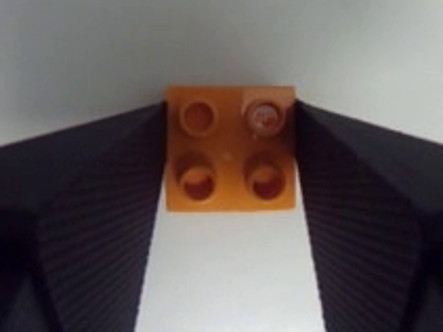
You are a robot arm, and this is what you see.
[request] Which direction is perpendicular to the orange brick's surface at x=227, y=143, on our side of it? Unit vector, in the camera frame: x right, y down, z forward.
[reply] [-0.05, 0.19, -0.98]
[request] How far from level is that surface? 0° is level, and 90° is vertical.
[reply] 9 degrees
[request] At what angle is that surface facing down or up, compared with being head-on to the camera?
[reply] Down by 8 degrees
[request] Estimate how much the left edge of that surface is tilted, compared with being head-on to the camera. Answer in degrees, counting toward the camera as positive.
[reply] -2
